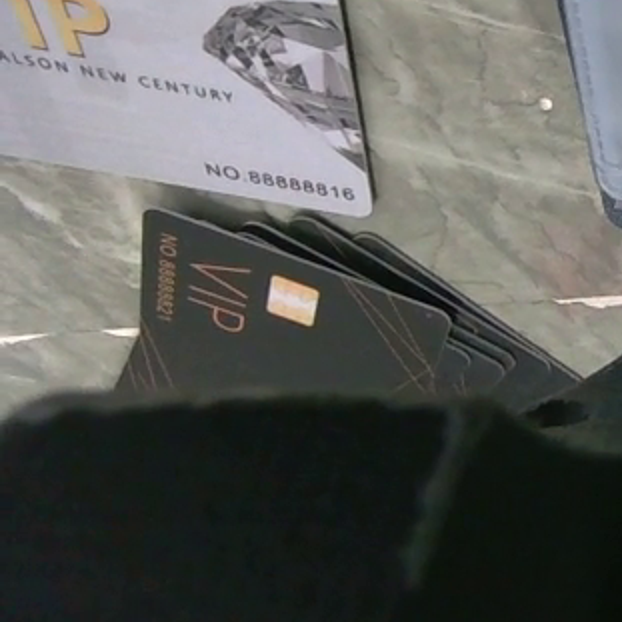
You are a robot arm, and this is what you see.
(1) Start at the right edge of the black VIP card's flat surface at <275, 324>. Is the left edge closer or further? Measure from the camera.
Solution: further
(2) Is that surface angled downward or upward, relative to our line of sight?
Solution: downward
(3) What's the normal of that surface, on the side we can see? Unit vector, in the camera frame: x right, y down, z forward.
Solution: (-0.44, 0.70, -0.56)
